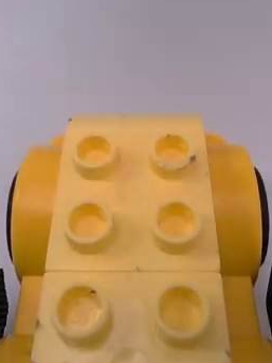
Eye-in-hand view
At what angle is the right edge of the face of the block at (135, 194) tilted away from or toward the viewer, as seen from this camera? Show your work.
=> Normal (right, down, forward): (-0.02, -0.49, -0.87)
Result: 1 degree toward the viewer.
